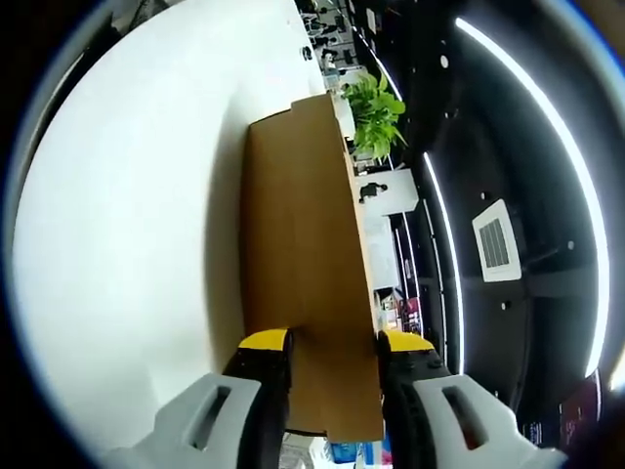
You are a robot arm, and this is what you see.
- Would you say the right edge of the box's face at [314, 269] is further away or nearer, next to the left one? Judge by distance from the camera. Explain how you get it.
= Normal (right, down, forward): [-0.35, -0.25, -0.90]
Result: nearer
